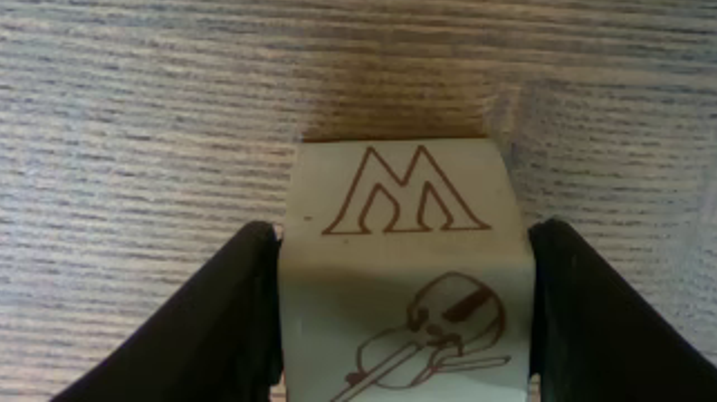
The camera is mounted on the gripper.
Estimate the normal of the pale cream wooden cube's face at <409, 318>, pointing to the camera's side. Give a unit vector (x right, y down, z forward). (-0.04, 0.48, -0.87)
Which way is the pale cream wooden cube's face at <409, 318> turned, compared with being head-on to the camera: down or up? Down
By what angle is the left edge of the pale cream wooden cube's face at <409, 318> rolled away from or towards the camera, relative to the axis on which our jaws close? Towards by 2 degrees
